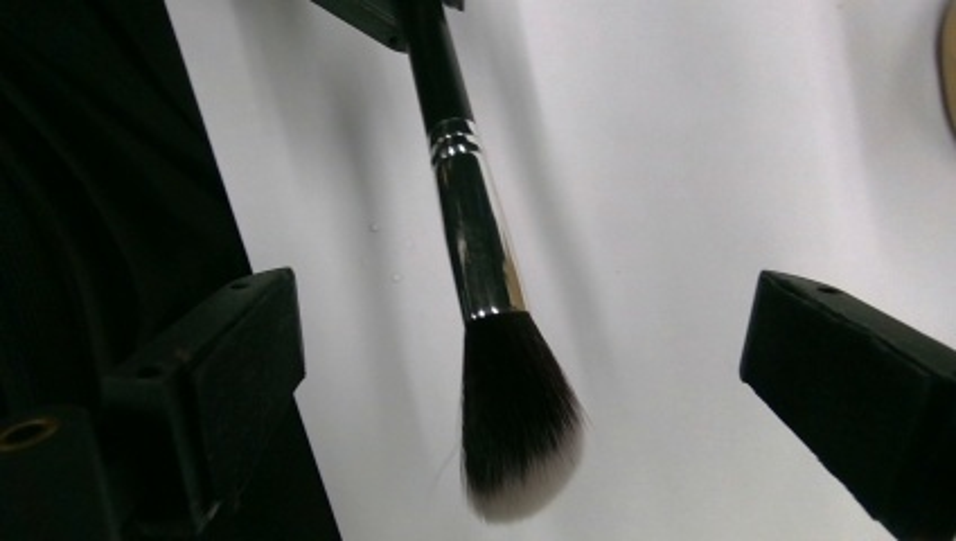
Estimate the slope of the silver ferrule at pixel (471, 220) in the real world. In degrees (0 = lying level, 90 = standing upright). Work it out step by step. Ends: lower (492, 317); upper (449, 119)
Axis, upper to lower (right, down, forward): x=0.19, y=0.90, z=-0.39
Up: x=-0.02, y=0.12, z=-0.99
Result: 29°.
